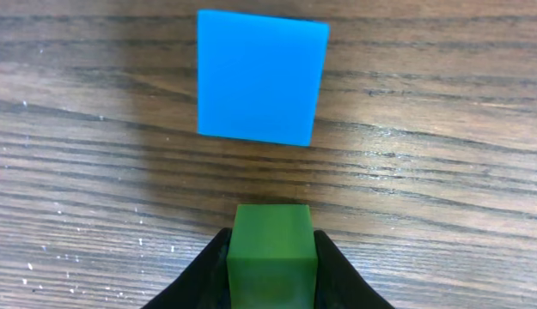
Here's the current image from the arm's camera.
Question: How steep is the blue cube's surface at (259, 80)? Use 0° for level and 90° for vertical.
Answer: 4 degrees

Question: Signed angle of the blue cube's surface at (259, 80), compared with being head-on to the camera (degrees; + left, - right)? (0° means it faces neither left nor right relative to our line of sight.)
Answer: 6

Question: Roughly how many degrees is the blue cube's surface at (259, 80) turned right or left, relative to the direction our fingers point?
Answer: left by 3 degrees

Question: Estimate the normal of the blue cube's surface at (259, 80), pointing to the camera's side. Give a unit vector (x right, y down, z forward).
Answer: x=-0.08, y=0.34, z=-0.94

